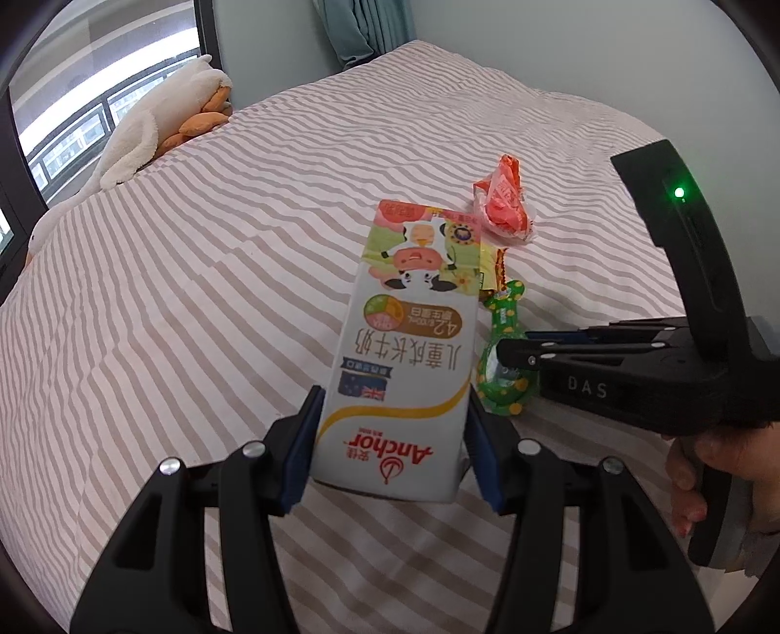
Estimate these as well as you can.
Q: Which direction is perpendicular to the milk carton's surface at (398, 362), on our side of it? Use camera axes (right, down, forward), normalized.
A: [0.01, -0.41, -0.91]
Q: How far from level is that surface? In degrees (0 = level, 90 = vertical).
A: 10°
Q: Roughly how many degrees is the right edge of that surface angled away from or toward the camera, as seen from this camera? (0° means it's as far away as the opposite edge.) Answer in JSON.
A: {"direction": "away", "degrees": 2}
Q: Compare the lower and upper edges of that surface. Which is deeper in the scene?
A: Upper
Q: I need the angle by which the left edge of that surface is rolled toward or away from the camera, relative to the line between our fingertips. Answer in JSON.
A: {"direction": "none", "degrees": 0}
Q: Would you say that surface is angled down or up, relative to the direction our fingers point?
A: Up
